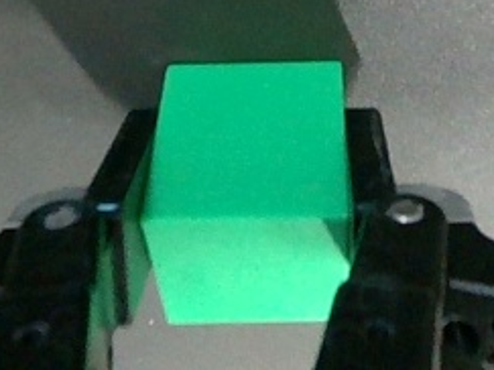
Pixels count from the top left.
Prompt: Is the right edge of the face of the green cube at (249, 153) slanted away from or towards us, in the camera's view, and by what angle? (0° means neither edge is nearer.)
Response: 4 deg towards us.

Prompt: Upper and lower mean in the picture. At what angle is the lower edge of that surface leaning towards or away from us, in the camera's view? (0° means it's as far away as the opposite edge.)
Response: 34 deg towards us.

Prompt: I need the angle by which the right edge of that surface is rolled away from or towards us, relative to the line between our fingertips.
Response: 1 deg away from us.

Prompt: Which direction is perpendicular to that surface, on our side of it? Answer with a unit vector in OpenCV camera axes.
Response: (-0.06, -0.53, -0.85)

